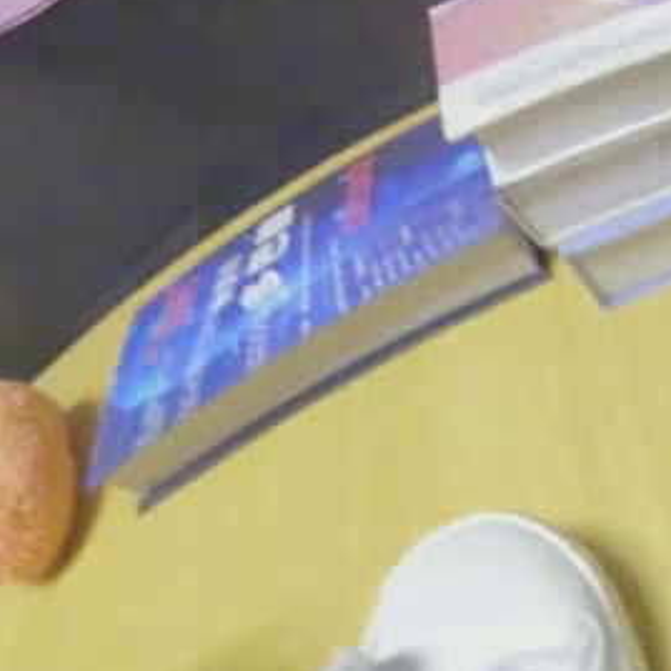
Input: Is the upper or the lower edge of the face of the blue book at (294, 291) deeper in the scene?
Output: the upper edge
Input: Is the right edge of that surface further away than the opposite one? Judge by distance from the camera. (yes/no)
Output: no
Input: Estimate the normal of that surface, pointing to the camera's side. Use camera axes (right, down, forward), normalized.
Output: (-0.65, -0.58, -0.50)
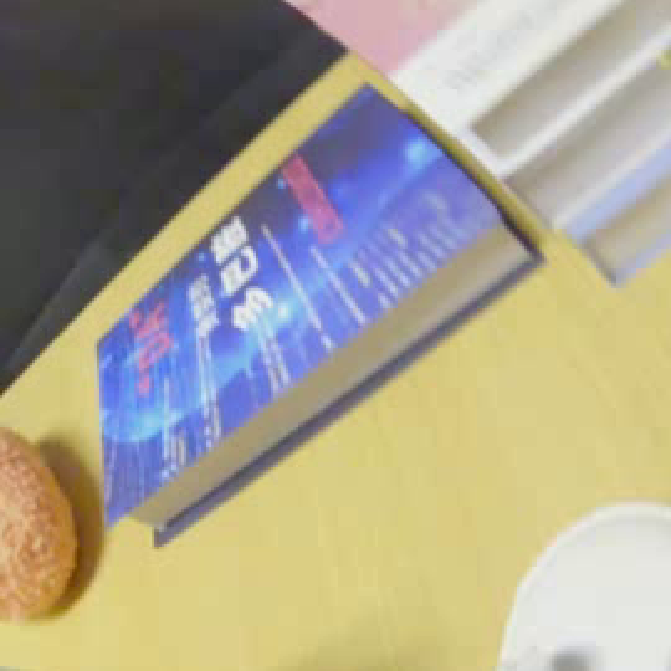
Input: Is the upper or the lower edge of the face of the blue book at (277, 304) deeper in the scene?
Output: the upper edge
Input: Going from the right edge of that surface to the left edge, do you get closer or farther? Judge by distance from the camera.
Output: farther
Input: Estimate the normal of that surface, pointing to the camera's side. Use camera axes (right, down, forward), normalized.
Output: (-0.64, -0.48, -0.59)
